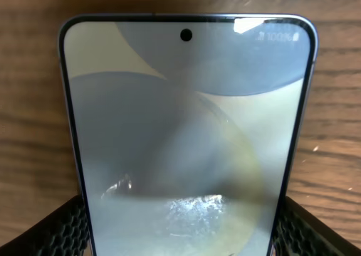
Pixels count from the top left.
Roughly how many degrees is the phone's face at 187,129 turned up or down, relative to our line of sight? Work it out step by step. Normal (right, down, forward): x=0.01, y=0.38, z=-0.93
Result: 23 deg down
